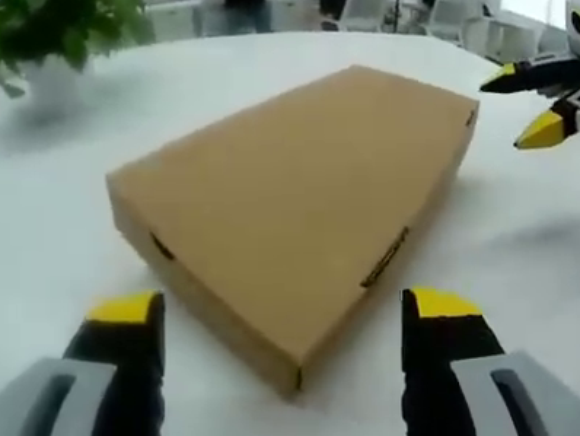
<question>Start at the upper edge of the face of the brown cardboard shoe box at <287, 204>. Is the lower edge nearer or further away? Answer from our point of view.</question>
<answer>Nearer</answer>
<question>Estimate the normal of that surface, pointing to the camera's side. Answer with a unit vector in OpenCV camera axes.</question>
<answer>x=0.00, y=-0.72, z=-0.70</answer>
